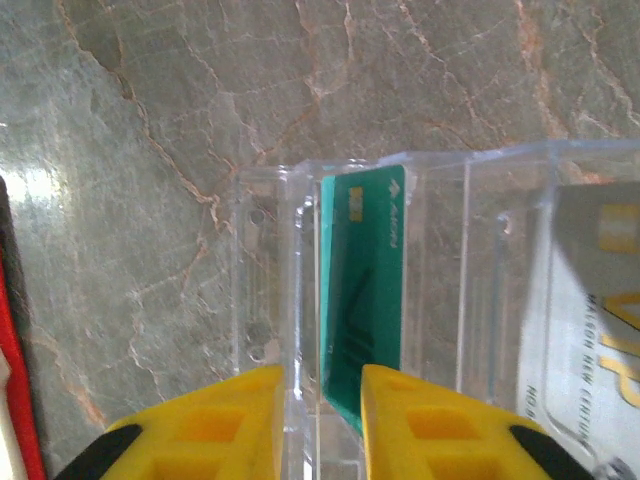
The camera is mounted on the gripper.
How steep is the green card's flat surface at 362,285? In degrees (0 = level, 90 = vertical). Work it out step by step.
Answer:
Normal (right, down, forward): [-0.92, 0.03, -0.40]
Up: [0.09, 0.08, -0.99]
Result: 71°
